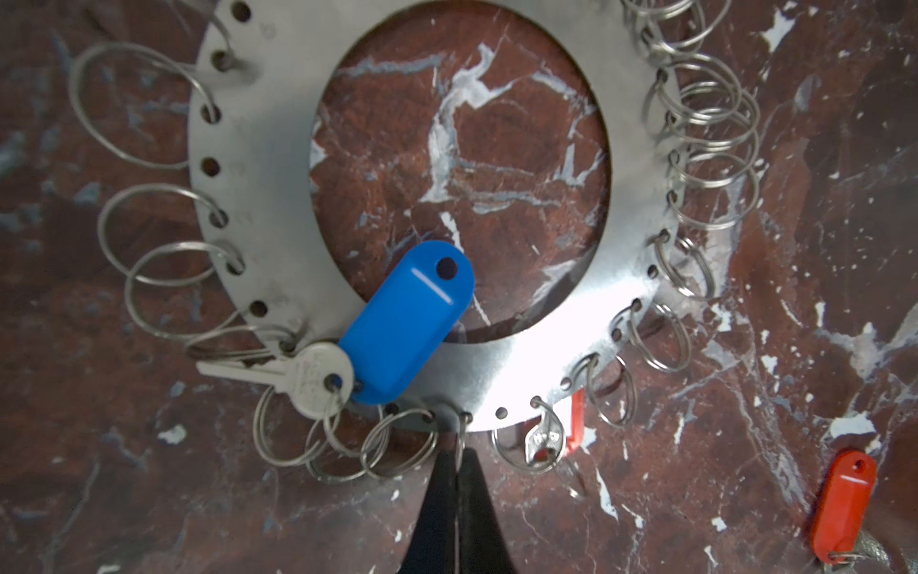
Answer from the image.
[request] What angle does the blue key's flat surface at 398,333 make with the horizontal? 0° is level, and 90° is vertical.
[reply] 7 deg
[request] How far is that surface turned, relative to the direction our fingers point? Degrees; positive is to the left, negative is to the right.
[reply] -4
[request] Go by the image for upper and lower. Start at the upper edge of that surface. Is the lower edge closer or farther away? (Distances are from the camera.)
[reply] farther away
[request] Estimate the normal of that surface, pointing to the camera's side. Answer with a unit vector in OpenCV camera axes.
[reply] [0.08, 0.12, -0.99]
